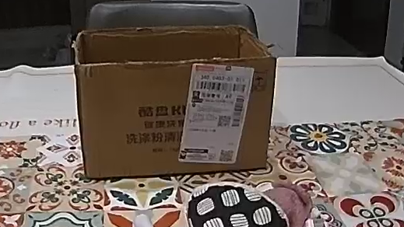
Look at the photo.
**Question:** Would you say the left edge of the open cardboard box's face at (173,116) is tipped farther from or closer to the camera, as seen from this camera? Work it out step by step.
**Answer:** Normal (right, down, forward): x=0.19, y=0.43, z=-0.88
Result: Closer

